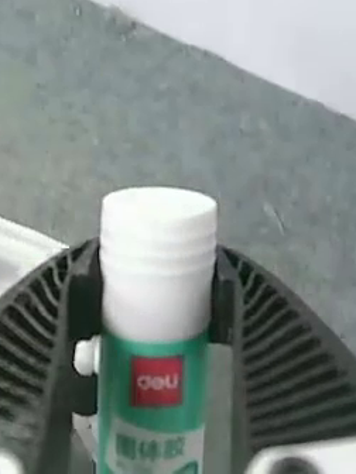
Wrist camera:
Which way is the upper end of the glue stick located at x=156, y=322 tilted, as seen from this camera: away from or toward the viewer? Toward
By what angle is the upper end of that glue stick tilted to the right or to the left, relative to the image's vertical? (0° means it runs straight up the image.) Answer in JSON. {"direction": "right", "degrees": 1}
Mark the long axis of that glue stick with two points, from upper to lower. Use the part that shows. x=158, y=188 and x=153, y=473
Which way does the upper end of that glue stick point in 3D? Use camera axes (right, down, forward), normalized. x=0.02, y=-0.94, z=-0.34
